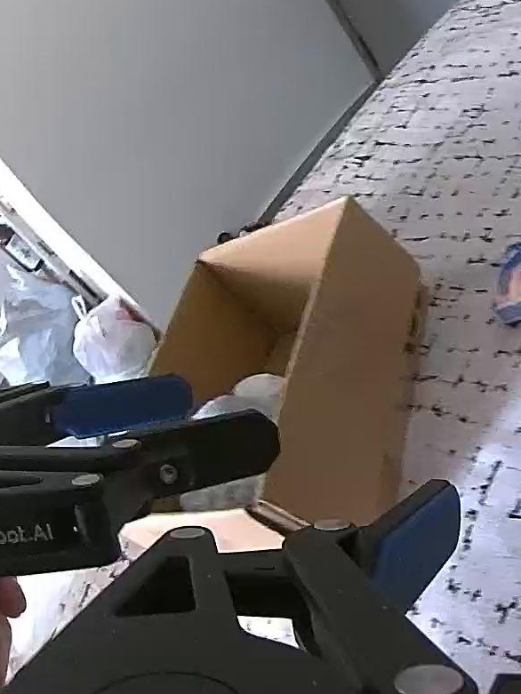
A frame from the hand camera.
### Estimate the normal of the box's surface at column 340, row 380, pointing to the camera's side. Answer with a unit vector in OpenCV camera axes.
(0.66, -0.20, -0.73)

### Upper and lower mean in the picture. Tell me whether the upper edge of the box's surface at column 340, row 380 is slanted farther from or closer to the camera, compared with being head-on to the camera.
farther

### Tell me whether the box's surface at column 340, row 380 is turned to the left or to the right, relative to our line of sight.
right

